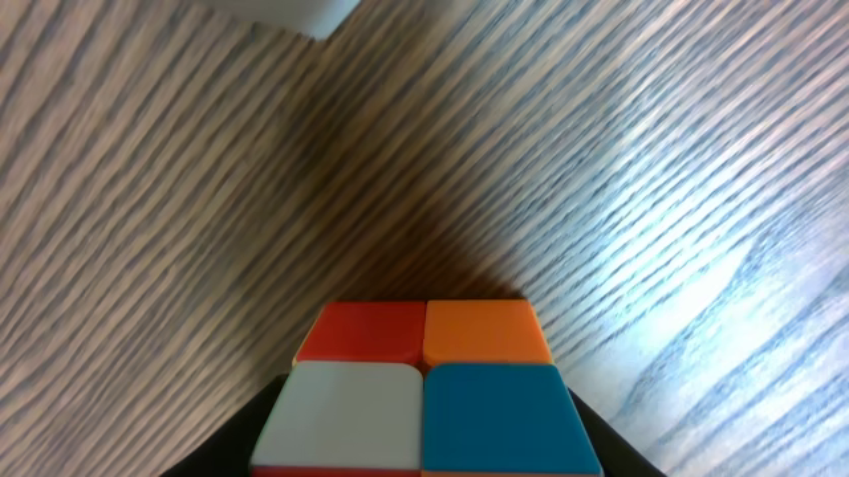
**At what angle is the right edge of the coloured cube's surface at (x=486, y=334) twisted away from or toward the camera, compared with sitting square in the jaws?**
Toward the camera by 1 degree

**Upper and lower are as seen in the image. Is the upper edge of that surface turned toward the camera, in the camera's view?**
Nope

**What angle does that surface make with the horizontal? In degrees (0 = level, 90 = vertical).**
89 degrees

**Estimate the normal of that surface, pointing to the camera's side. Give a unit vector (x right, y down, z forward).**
(0.00, -0.93, -0.37)

